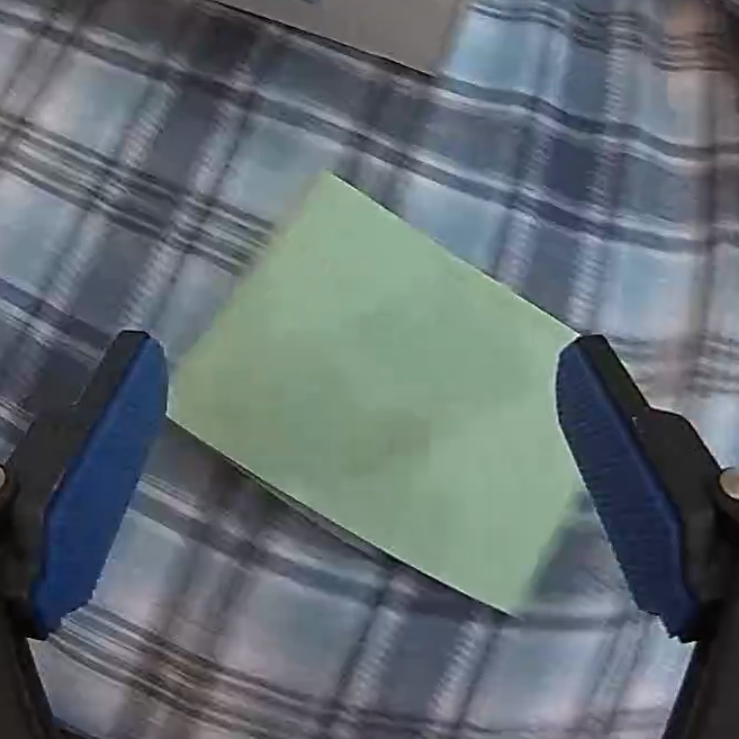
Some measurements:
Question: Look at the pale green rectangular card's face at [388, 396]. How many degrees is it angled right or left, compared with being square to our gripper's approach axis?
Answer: right by 12°

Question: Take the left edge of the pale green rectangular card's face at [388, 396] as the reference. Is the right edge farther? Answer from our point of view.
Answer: yes

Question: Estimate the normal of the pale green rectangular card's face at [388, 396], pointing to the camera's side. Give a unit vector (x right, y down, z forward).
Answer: [0.19, -0.13, -0.97]

